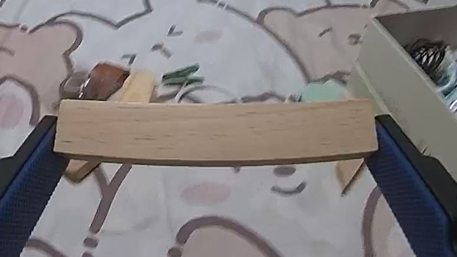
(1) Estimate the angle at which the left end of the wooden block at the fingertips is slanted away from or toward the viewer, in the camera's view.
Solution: away from the viewer by 3°
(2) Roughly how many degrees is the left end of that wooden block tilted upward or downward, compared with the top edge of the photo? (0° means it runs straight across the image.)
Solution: upward by 1°
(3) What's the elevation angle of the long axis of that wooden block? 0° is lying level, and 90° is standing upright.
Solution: 5°
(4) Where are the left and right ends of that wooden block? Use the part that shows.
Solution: (55, 126) and (375, 130)
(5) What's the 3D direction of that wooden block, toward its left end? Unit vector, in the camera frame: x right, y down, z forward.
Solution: (-1.00, -0.01, 0.01)
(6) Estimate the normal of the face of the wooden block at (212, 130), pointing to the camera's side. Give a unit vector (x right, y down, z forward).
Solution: (-0.01, -0.26, -0.96)
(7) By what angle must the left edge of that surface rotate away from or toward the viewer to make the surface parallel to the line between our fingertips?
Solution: turn it toward the viewer by 3°
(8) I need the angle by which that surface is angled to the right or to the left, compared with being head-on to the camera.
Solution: to the left by 3°
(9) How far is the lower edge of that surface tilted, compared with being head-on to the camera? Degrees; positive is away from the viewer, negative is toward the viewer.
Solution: -15
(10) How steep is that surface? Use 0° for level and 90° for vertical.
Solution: 24°
